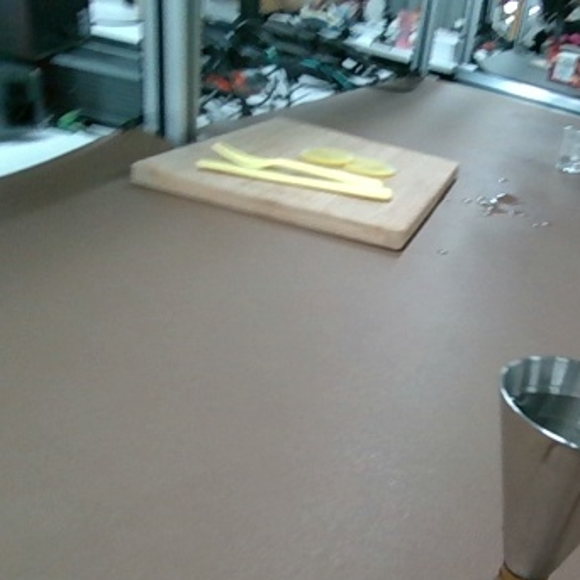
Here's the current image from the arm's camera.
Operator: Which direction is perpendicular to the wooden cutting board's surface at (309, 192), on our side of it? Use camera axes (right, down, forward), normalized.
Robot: x=0.10, y=-0.91, z=-0.41
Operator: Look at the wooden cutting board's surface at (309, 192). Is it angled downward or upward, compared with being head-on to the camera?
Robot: Upward.
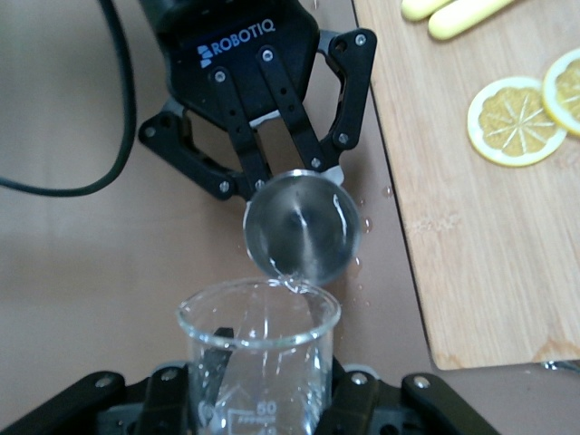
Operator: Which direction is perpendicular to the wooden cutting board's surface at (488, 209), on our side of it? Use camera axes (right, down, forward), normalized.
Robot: x=-0.29, y=-0.13, z=-0.95
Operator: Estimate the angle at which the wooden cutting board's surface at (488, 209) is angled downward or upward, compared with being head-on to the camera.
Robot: Upward by 9 degrees.
